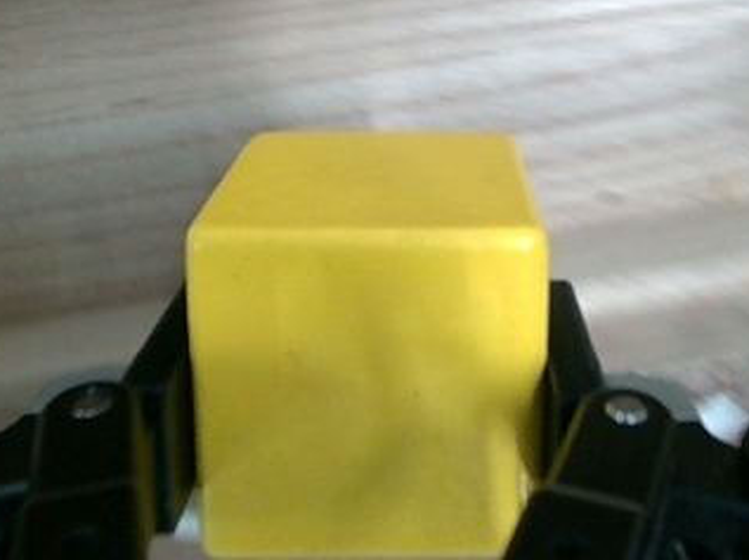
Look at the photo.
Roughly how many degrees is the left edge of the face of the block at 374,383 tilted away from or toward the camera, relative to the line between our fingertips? toward by 1°
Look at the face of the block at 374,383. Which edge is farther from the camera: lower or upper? lower
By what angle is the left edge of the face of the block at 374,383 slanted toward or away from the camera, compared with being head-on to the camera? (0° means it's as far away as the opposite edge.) away by 3°
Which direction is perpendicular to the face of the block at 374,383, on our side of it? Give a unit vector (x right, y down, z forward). (-0.04, 0.40, -0.92)
